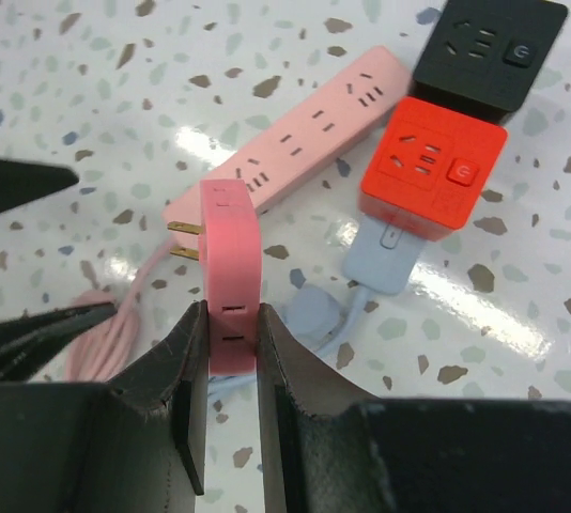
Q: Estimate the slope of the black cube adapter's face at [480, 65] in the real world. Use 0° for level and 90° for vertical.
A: 1°.
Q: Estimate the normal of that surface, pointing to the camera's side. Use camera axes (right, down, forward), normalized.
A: (-0.17, -0.05, -0.98)
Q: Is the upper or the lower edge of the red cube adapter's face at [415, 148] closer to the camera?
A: Lower.
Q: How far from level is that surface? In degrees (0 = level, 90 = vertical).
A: 2°.
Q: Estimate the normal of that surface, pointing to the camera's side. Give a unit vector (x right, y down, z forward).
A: (-0.16, -0.08, -0.98)
